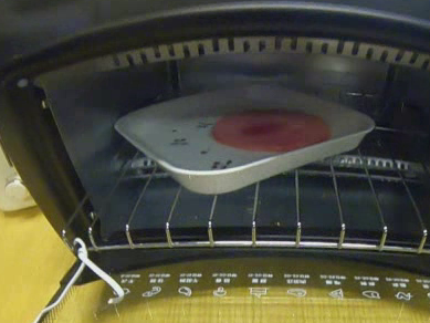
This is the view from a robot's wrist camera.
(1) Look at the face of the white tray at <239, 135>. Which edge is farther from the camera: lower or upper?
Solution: upper
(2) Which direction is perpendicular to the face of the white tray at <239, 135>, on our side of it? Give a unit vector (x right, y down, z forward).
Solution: x=-0.08, y=-0.85, z=-0.52
